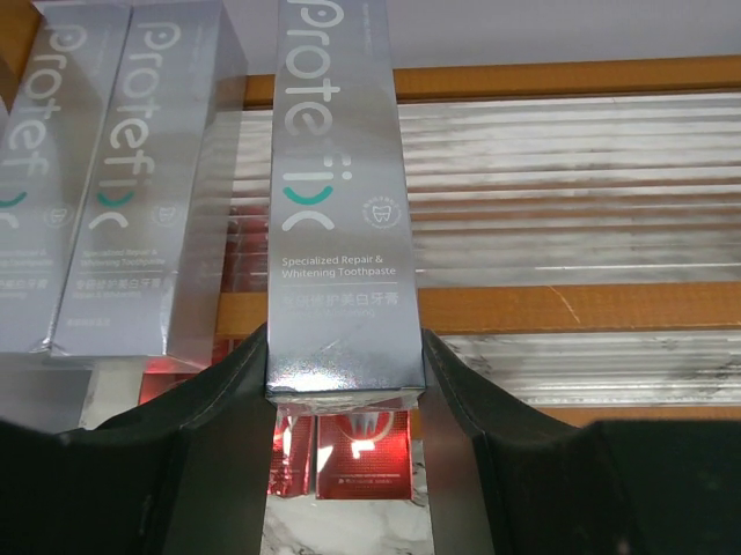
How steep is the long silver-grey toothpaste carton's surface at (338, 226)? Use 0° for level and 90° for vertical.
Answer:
7 deg.
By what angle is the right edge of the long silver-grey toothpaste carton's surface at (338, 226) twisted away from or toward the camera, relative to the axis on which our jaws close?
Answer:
Away by 3 deg.
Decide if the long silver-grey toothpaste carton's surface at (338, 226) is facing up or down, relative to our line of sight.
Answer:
Up.
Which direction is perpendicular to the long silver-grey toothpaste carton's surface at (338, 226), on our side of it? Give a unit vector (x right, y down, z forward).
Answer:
x=0.04, y=-0.40, z=-0.91
